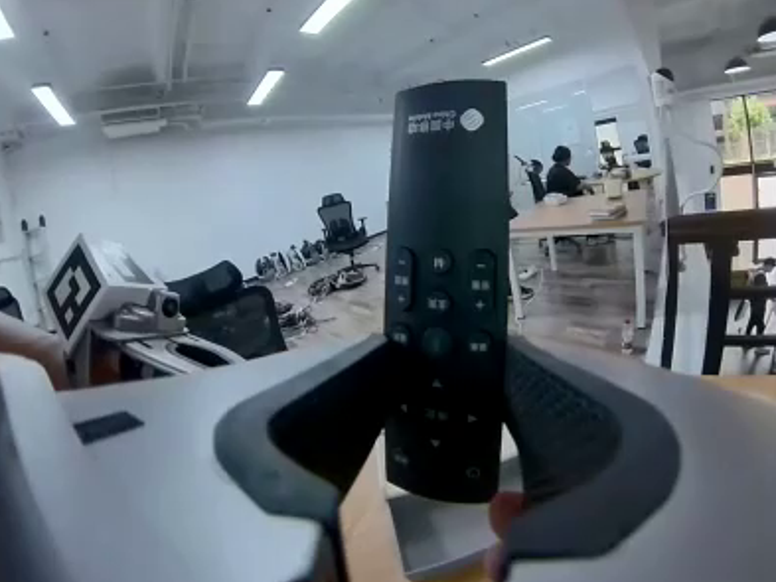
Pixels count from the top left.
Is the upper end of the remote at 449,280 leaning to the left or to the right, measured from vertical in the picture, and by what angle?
0 degrees
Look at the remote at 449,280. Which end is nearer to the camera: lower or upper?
Upper
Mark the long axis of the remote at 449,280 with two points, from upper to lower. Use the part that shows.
450,80 and 448,501
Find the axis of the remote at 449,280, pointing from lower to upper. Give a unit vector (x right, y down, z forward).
x=0.00, y=-0.99, z=-0.17
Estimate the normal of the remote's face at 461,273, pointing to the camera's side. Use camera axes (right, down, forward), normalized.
x=-0.31, y=0.16, z=-0.94
